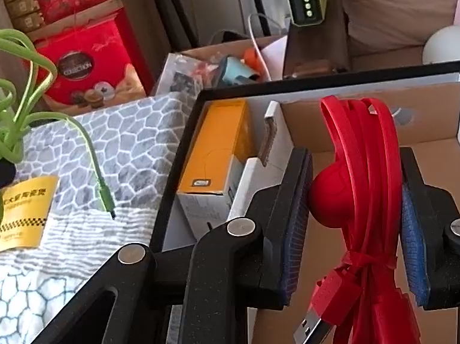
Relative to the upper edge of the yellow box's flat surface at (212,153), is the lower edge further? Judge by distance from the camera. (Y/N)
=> N
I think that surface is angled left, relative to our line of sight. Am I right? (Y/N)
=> Y
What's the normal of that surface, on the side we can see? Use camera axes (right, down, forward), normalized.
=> (-0.19, -0.76, -0.63)
